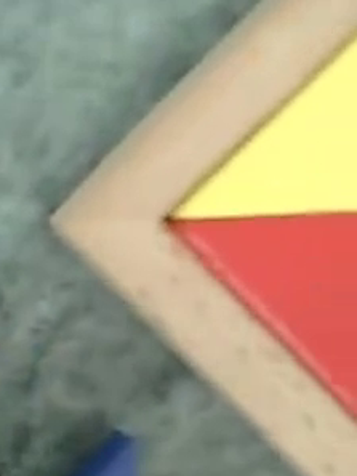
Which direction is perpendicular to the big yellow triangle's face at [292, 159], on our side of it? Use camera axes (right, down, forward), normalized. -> x=0.35, y=0.09, z=-0.93
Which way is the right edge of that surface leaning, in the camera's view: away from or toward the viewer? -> away
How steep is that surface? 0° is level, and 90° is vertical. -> 2 deg
